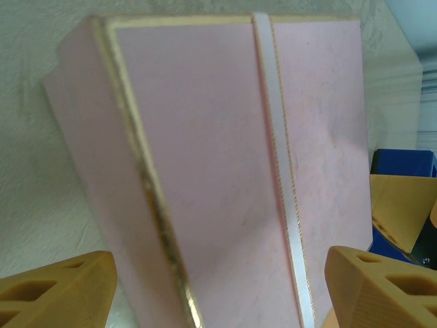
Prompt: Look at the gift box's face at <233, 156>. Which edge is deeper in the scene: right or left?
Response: The right edge.

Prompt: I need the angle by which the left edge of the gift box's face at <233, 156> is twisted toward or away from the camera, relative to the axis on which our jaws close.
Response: Toward the camera by 41 deg.

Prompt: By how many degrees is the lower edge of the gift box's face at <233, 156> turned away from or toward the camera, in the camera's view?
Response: Away from the camera by 3 deg.

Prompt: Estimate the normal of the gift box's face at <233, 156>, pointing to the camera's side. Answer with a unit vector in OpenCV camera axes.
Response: [0.66, 0.06, -0.75]

